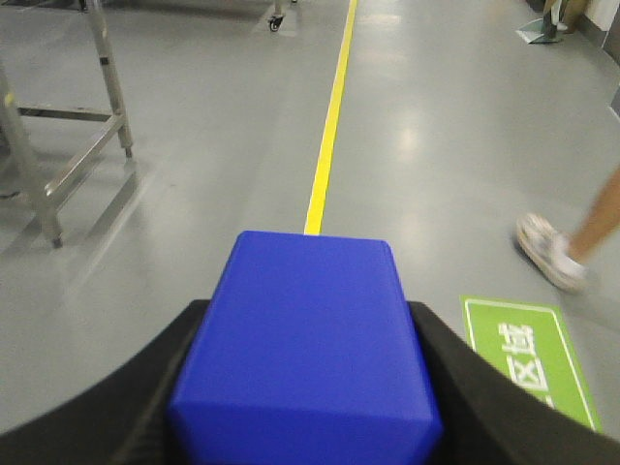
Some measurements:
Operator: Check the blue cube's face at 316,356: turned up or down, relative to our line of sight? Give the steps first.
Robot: Normal (right, down, forward): x=0.05, y=-0.89, z=-0.45
Result: up
